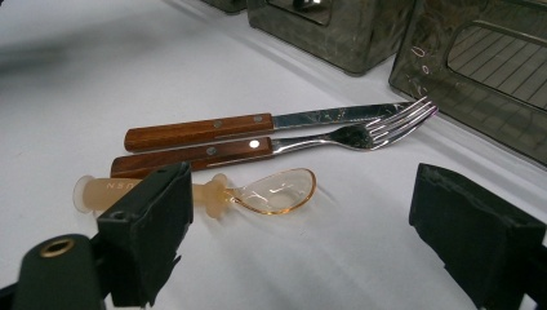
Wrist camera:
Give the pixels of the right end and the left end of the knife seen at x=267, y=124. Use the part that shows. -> x=411, y=107 and x=123, y=141
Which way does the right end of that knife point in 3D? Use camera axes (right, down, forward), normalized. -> (0.99, -0.13, 0.10)
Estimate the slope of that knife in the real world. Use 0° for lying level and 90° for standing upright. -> 3 degrees
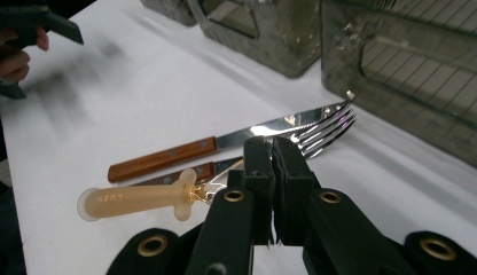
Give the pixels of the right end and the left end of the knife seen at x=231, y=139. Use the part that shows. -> x=350, y=105 and x=107, y=175
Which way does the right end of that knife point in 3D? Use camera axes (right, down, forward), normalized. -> (0.96, -0.27, -0.12)
